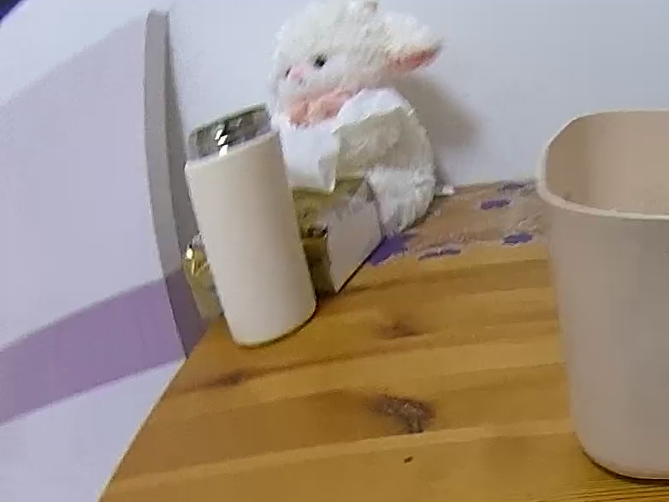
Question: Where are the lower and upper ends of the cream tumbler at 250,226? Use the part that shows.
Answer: 277,338 and 231,114

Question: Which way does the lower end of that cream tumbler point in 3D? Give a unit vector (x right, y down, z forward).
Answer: x=0.21, y=0.92, z=0.33

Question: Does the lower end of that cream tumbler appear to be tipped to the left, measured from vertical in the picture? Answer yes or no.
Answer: no

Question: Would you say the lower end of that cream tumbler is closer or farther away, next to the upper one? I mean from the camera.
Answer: farther away

